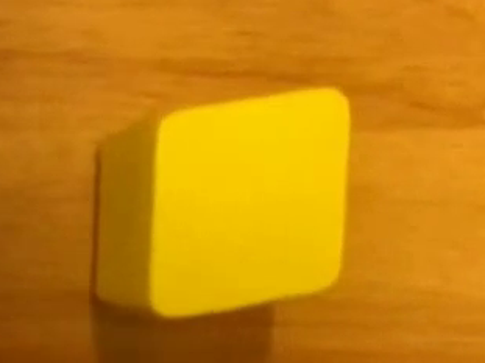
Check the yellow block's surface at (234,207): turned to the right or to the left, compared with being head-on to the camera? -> to the right
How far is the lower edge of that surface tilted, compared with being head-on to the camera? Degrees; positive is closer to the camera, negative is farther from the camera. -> 2
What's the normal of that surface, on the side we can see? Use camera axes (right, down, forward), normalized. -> (0.20, -0.05, -0.98)
